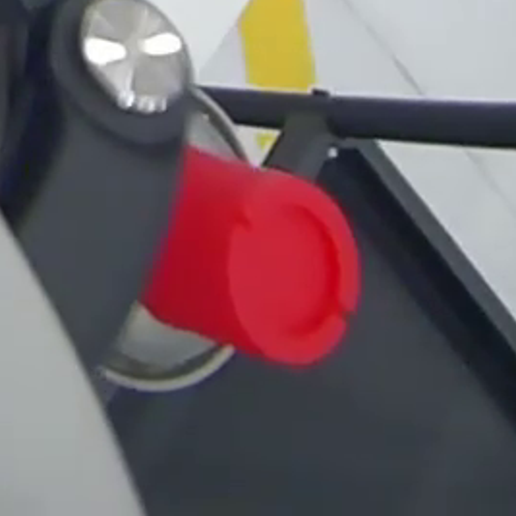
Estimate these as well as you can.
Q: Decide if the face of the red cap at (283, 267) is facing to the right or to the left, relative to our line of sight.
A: right
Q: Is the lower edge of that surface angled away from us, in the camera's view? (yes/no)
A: yes
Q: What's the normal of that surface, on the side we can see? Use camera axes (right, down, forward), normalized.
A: [0.70, 0.15, -0.70]
